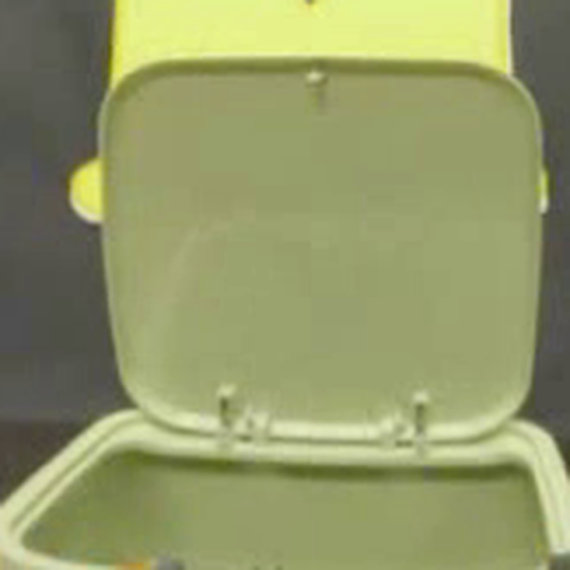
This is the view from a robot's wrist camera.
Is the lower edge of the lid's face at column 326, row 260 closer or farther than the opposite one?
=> farther
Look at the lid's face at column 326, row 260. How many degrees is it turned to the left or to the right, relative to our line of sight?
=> left by 4 degrees
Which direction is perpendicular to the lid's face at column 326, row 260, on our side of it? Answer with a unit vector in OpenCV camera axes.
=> (-0.11, 0.24, -0.96)
